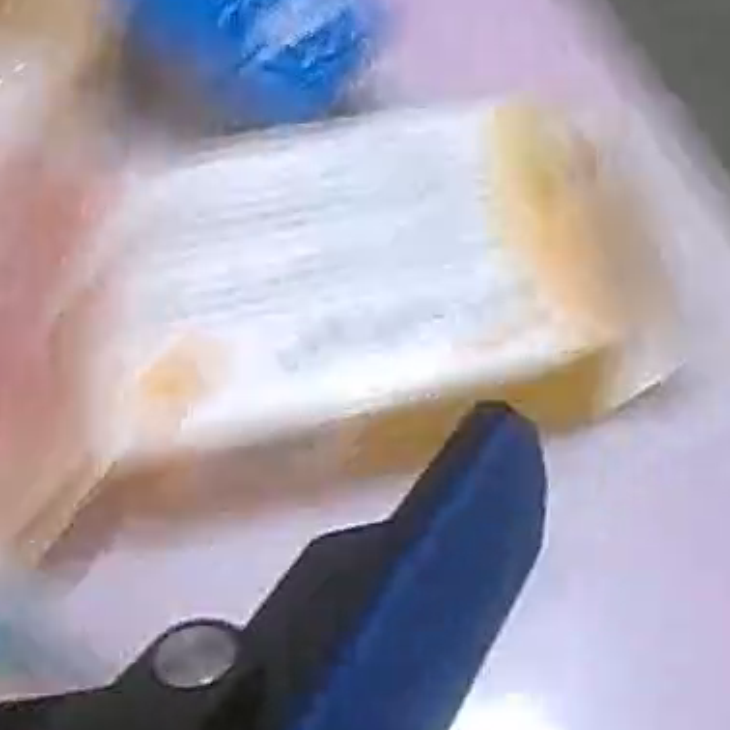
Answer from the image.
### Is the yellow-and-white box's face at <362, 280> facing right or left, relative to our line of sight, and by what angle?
0 degrees

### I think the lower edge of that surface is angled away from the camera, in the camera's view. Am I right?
no

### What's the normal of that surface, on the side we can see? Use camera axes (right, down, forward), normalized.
[-0.01, -0.42, -0.91]

